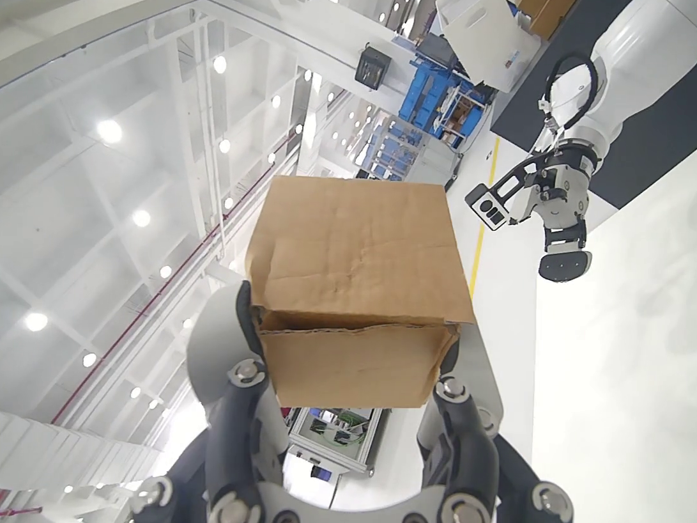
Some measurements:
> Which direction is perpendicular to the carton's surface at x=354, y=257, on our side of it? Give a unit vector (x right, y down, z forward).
x=0.02, y=-0.65, z=-0.76
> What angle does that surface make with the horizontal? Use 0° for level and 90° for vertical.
76°
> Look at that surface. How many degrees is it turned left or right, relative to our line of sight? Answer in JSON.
{"direction": "right", "degrees": 3}
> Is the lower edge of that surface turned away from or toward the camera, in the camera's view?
toward
